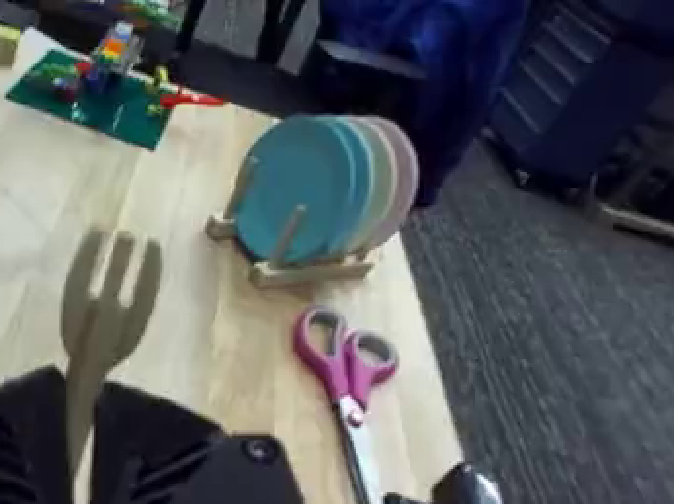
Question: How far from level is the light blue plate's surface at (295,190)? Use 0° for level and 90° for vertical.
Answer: 80°

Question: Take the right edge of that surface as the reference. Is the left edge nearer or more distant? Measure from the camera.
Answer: more distant

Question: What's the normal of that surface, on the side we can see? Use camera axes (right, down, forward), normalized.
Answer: [-0.54, -0.04, -0.84]

